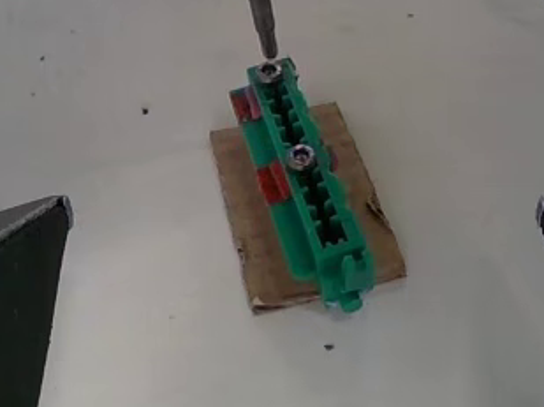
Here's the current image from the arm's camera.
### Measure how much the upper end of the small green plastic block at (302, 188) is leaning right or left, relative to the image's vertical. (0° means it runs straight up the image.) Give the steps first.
Ends: upper (255, 66); lower (351, 311)
Result: 21 degrees left

